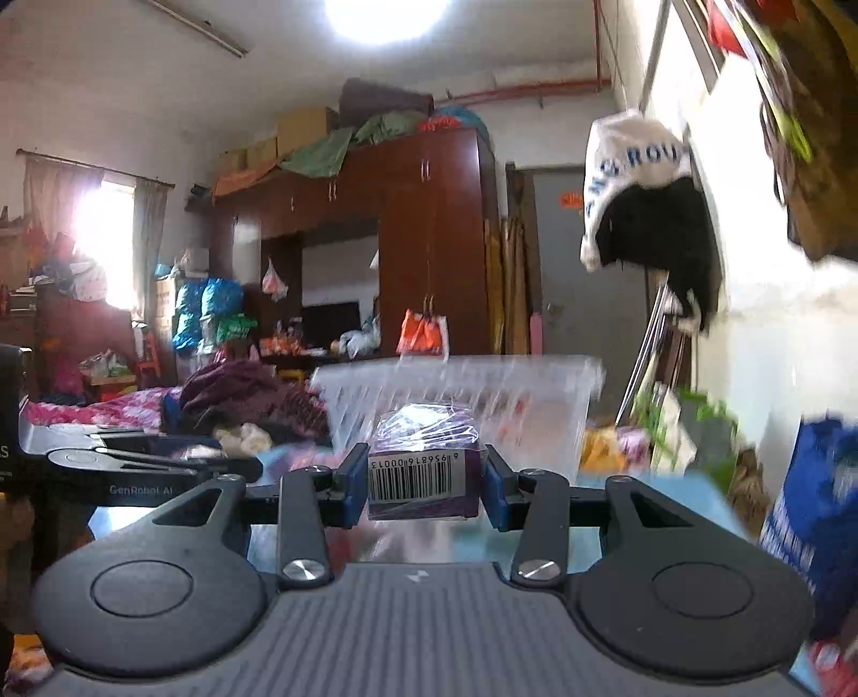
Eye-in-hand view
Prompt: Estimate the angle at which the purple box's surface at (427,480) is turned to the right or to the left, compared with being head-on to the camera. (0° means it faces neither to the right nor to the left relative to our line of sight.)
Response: left by 6 deg

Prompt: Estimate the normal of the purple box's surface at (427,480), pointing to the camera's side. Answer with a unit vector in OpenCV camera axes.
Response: [-0.09, -0.16, -0.98]

